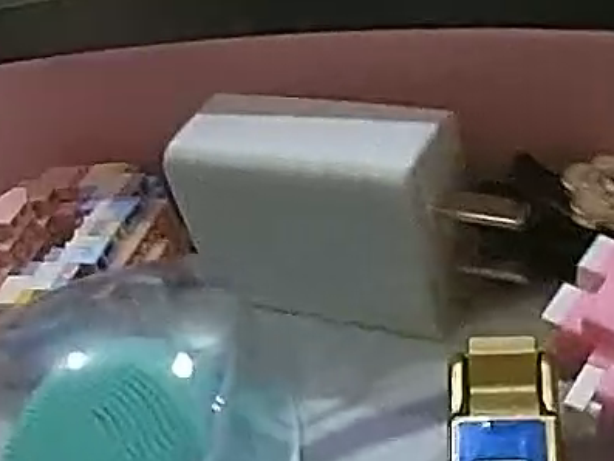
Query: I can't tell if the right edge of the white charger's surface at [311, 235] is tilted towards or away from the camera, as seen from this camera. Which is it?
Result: Towards
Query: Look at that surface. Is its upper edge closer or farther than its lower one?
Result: Closer
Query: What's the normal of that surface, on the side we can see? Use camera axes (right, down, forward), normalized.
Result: (-0.46, 0.59, -0.66)
